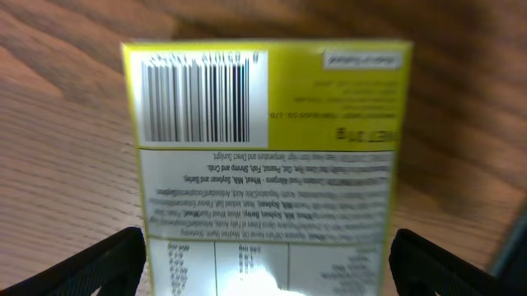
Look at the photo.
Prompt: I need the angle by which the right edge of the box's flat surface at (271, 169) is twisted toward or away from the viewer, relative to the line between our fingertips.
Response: 0°

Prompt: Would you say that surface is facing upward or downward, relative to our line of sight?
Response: down

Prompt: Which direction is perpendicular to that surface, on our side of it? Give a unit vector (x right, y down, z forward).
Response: [-0.02, 0.18, -0.98]

